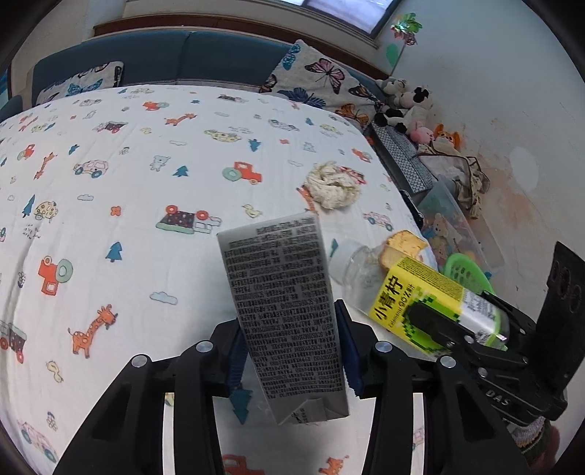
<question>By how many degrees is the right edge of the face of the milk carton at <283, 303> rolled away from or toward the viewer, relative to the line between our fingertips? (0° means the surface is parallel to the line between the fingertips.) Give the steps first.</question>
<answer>Normal (right, down, forward): (-0.02, 0.06, -1.00)
Line between the fingertips: (1.00, 0.01, 0.02)
Result: Toward by 2°</answer>
